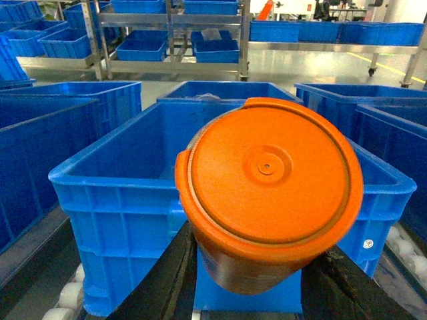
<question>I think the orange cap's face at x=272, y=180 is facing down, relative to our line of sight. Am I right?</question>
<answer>No</answer>
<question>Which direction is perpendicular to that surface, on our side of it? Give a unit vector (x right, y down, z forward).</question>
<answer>[-0.01, -0.35, -0.94]</answer>
